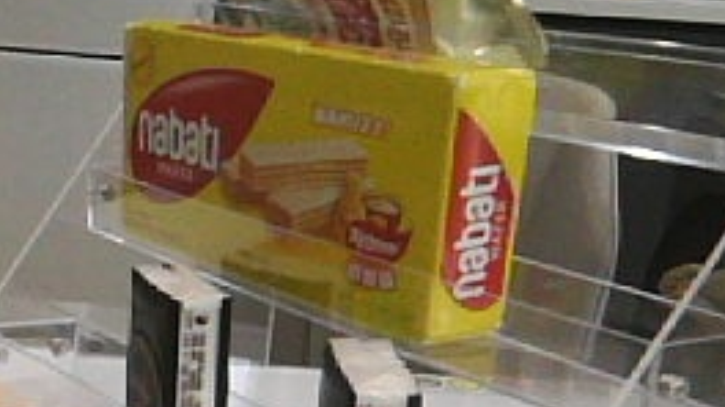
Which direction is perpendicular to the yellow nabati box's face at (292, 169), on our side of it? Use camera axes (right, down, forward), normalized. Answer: [-0.73, 0.07, -0.68]
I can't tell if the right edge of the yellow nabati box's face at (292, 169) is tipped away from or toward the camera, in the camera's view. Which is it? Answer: toward
